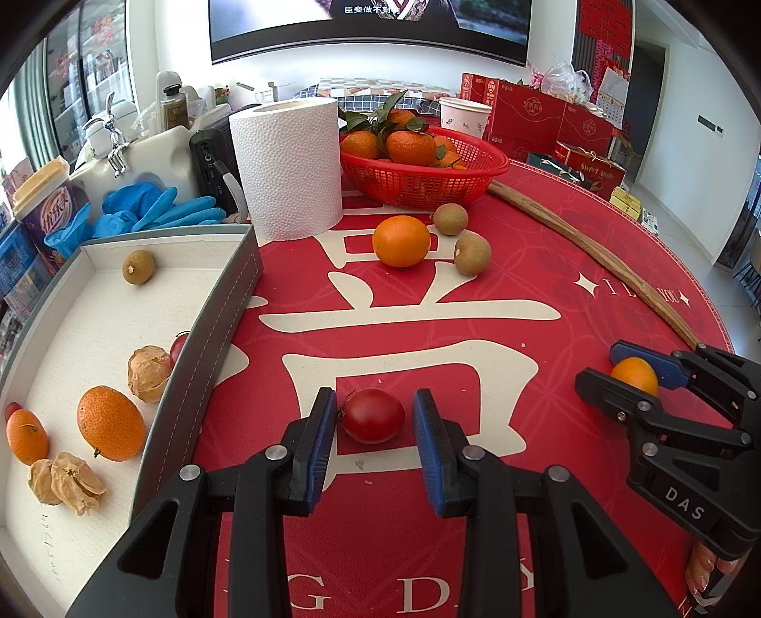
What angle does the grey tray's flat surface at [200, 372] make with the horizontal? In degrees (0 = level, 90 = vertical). 87 deg
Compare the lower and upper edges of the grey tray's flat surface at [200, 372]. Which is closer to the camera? upper
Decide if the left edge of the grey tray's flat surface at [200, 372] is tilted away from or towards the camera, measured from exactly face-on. towards
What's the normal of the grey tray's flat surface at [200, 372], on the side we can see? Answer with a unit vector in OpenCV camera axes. (0.99, 0.11, 0.03)
